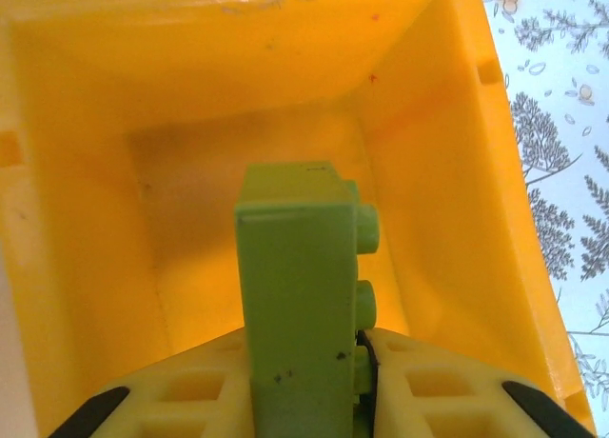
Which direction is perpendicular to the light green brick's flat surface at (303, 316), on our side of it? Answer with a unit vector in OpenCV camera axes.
(0.11, 0.31, -0.94)
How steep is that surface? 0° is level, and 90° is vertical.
22 deg.
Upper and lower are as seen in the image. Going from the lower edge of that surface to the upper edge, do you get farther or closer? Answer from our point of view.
Closer.
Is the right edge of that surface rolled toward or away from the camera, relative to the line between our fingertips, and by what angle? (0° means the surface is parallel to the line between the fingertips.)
Away from the camera by 7 deg.
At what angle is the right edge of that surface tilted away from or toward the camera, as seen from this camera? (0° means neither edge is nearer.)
Away from the camera by 7 deg.
